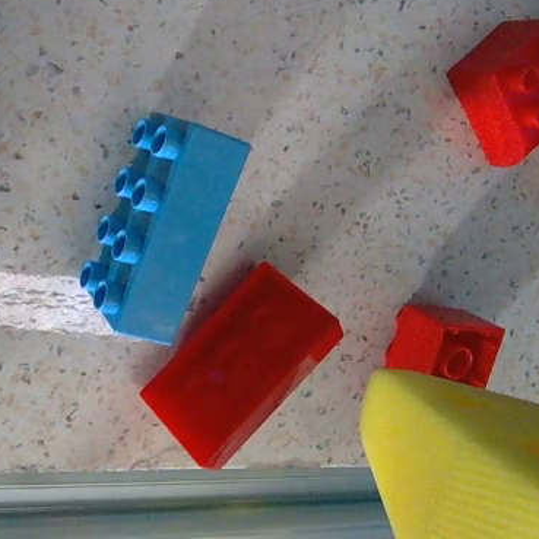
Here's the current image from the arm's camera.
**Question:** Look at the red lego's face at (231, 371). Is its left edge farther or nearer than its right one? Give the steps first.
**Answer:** Normal (right, down, forward): x=-0.22, y=-0.37, z=-0.90
Result: farther

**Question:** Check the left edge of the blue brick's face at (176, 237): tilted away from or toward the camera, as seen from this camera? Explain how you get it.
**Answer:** Normal (right, down, forward): x=0.49, y=0.34, z=-0.80
Result: toward

